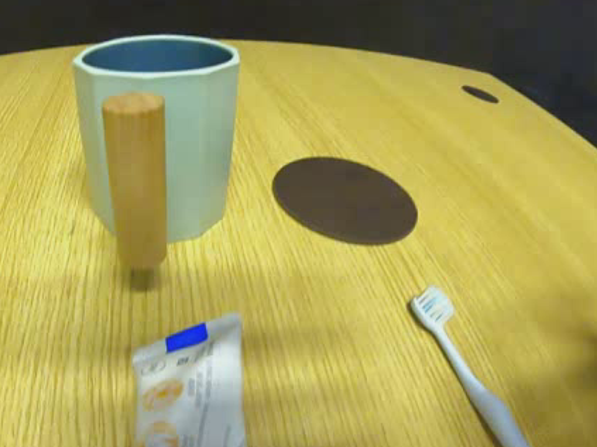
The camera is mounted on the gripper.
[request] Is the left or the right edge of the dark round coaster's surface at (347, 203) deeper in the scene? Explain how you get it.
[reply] Normal (right, down, forward): x=0.21, y=-0.74, z=-0.64
Result: Right
